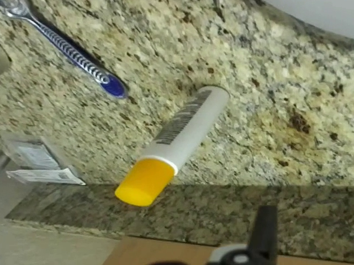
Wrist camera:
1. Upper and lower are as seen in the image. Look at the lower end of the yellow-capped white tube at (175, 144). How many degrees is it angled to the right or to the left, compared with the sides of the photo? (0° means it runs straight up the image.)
38 deg left.
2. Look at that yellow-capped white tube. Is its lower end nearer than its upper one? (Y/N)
Y
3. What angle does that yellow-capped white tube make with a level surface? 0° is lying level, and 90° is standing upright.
85 deg.
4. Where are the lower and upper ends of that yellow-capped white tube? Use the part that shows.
(128, 205) and (220, 86)
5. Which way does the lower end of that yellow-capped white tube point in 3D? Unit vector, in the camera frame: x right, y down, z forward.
[-0.54, 0.71, -0.46]
